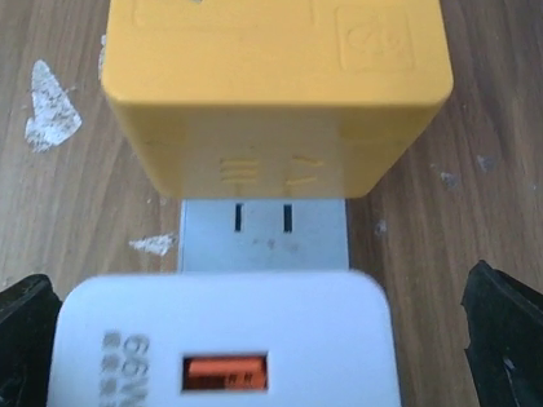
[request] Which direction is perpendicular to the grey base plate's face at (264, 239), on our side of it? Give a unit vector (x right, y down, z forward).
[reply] x=0.07, y=-0.26, z=-0.96
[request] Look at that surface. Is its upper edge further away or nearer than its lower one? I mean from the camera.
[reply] further away
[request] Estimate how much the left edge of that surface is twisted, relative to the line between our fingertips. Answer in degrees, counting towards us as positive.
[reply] 3
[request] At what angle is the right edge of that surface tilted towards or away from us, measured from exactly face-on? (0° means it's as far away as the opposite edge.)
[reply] away by 3 deg
